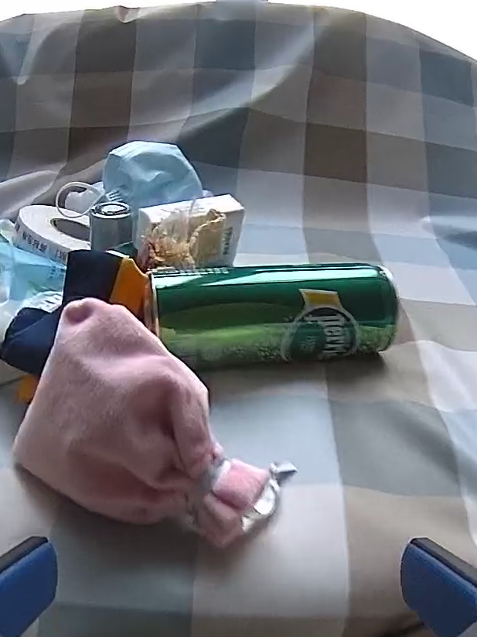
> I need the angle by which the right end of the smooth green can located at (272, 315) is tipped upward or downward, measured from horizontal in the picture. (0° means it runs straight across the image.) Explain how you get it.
Ends: right (398, 308); left (146, 325)
Result: Upward by 4 degrees
